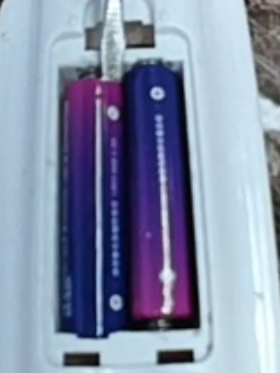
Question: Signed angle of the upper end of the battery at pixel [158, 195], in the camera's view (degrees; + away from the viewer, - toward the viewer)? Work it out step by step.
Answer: Ends: upper [153, 62]; lower [163, 327]
Axis, lower to upper (right, down, forward): (-0.02, -0.94, 0.34)
Result: 20

